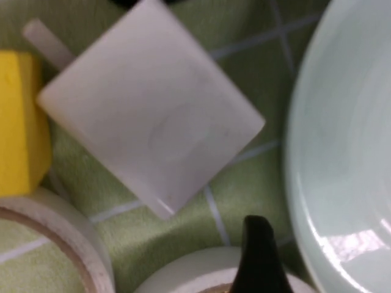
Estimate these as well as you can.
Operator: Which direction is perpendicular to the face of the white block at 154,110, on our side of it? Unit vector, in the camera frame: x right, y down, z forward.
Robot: (0.22, 0.13, -0.97)
